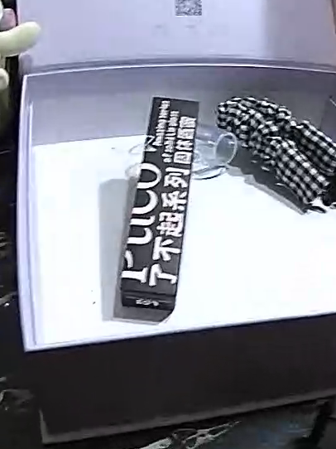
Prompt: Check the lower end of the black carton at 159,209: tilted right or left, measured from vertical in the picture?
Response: Left.

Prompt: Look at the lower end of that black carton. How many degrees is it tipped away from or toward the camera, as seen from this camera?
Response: 33° toward the camera.

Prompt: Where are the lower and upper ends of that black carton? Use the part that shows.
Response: 141,322 and 179,98

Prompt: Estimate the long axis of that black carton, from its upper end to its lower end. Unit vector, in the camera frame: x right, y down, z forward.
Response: (-0.13, 0.86, -0.50)

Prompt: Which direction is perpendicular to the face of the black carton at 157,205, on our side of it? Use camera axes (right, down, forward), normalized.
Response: (0.03, -0.50, -0.87)

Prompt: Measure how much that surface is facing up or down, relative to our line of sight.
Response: 32° up.

